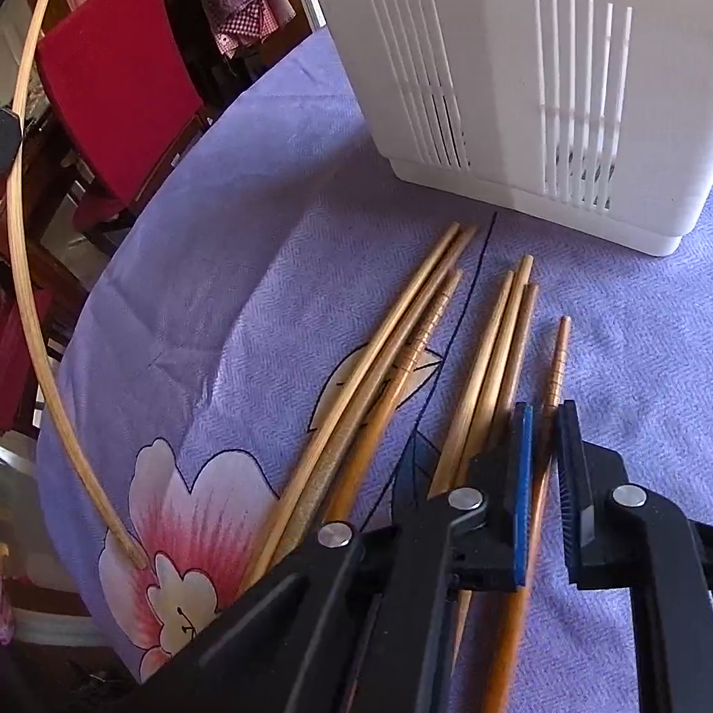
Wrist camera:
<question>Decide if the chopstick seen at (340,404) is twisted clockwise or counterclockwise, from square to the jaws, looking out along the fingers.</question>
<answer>CW.</answer>
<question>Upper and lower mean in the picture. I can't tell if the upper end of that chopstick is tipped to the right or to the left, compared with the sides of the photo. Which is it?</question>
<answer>Right.</answer>
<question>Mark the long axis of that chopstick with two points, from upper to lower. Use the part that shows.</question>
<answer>(458,223) and (247,591)</answer>
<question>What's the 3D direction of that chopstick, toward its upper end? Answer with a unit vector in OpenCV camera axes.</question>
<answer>x=0.54, y=-0.84, z=0.10</answer>
